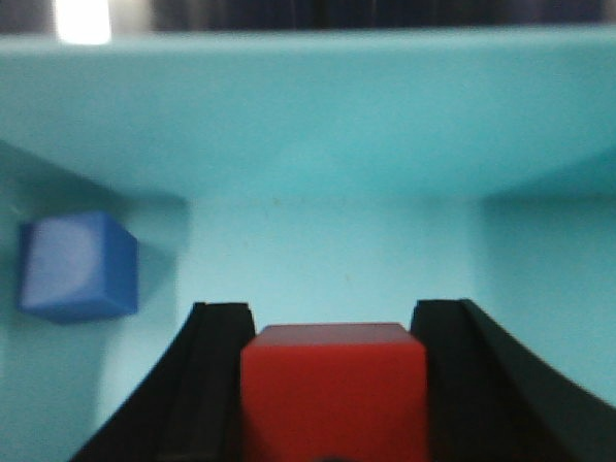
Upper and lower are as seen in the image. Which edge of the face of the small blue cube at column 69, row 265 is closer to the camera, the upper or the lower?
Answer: the lower edge
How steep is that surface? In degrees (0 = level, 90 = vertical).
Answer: 1°
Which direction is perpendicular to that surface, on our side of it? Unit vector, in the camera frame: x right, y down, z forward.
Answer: x=-0.07, y=-0.31, z=-0.95
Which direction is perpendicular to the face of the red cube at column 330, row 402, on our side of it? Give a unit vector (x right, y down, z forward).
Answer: x=-0.01, y=0.03, z=-1.00
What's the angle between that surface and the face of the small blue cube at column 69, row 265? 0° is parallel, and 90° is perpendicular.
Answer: 20°
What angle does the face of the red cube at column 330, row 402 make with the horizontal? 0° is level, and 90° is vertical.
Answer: 20°
